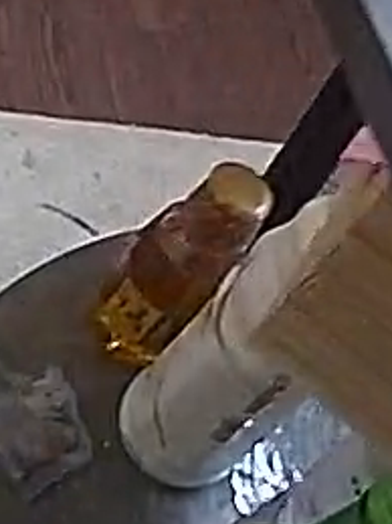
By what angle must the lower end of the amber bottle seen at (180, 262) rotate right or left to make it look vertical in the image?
turn it right by 39°

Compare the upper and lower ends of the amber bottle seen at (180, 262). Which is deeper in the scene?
lower

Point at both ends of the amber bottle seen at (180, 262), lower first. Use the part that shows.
(104, 354) and (253, 168)

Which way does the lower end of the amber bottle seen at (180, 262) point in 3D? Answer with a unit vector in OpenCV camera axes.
(-0.51, 0.62, 0.60)

